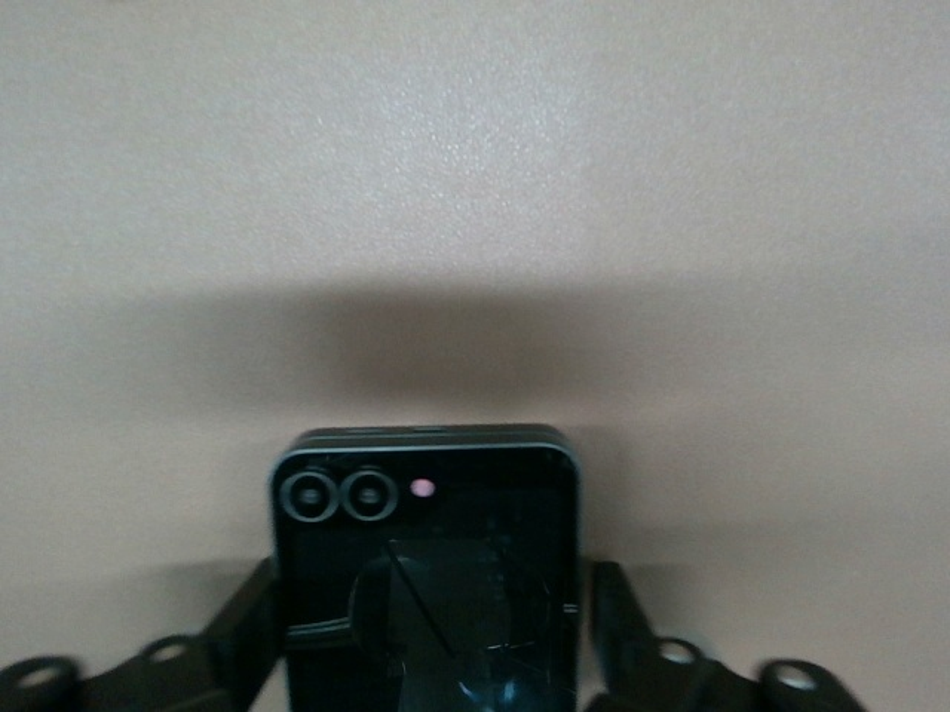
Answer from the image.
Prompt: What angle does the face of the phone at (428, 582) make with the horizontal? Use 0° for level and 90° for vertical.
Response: 4 degrees

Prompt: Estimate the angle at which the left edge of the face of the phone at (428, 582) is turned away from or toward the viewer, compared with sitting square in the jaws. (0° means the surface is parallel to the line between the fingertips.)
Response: 1 degree toward the viewer

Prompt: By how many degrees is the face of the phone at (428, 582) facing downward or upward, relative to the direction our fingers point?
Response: 3 degrees downward

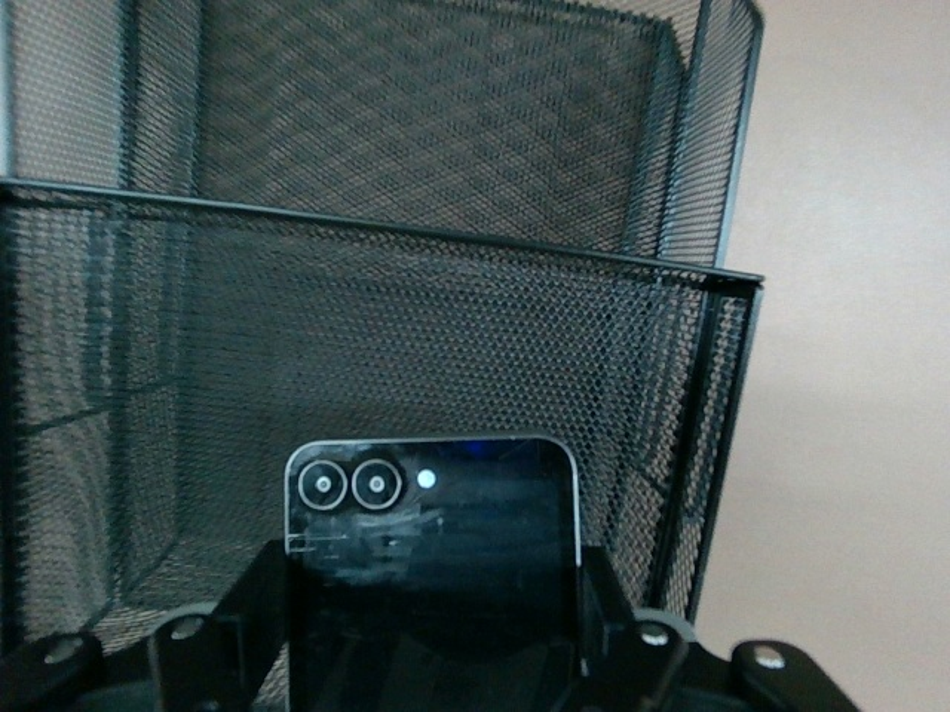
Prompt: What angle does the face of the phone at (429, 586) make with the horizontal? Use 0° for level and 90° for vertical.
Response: 11 degrees

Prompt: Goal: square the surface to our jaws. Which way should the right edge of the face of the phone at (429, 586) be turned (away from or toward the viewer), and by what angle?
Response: turn it 1 degree toward the viewer

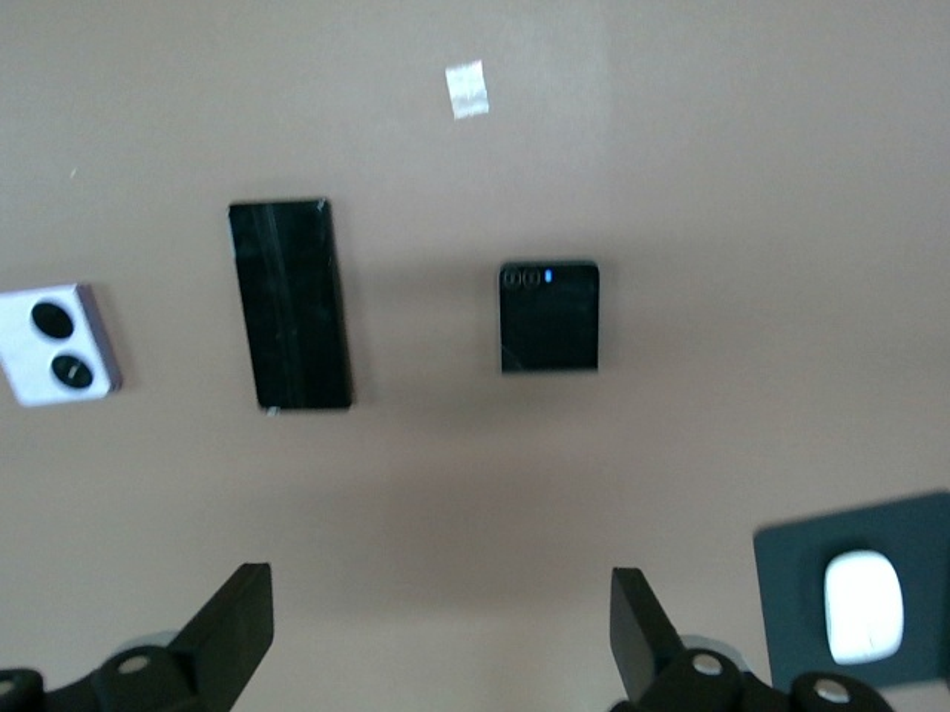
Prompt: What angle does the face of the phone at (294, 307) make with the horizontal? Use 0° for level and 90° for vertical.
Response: 1 degree

